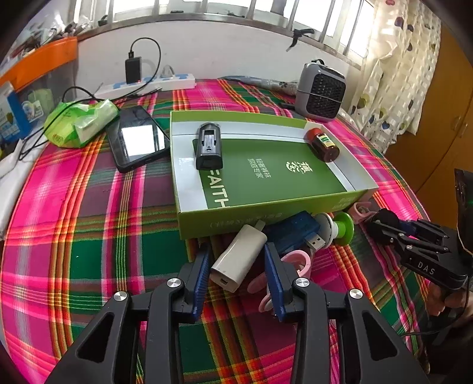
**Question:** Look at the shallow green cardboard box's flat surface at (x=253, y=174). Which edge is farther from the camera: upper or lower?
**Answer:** The upper edge.

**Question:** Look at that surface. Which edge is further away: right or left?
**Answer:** The right edge.

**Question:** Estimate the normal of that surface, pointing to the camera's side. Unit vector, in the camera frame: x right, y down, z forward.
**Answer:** x=0.21, y=-0.63, z=-0.75

